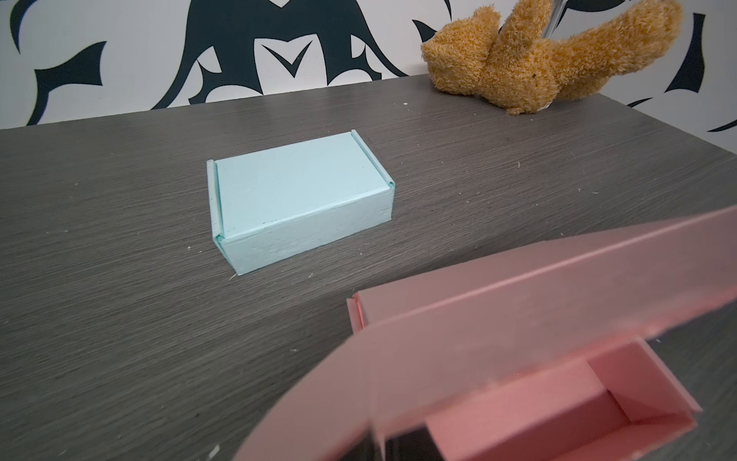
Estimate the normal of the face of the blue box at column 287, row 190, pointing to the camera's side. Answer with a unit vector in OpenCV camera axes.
[0.02, -0.65, -0.76]
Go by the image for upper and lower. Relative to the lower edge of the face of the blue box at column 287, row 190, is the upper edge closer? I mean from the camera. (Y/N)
N
